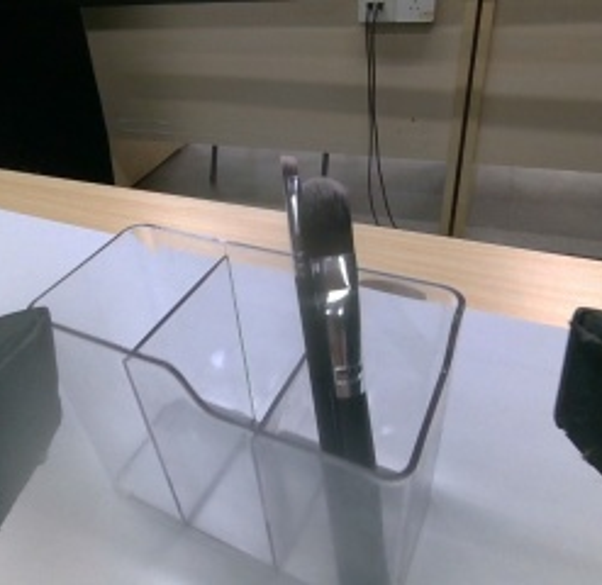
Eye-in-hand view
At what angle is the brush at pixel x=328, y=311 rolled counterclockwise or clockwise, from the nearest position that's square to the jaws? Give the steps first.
Ends: upper x=310, y=157; lower x=347, y=469
Axis, lower to upper (right, down, forward): [-0.12, -0.99, -0.09]
Fingers: [-0.08, -0.31, 0.95]
Result: 8 degrees counterclockwise.
